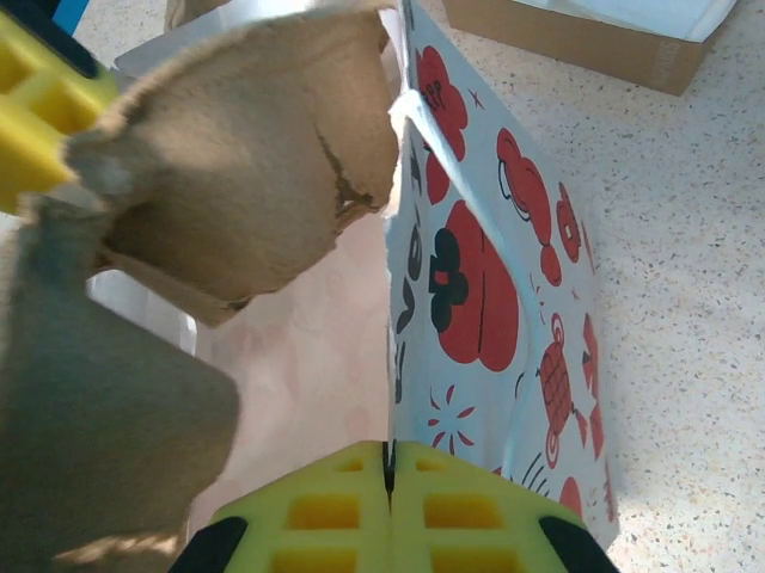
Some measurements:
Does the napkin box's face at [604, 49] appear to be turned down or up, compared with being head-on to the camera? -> Down.
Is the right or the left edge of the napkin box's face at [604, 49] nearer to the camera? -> The right edge.
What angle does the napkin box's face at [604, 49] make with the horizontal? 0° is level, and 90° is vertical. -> 89 deg.
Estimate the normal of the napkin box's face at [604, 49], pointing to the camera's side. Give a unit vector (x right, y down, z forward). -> x=-0.52, y=0.85, z=-0.01
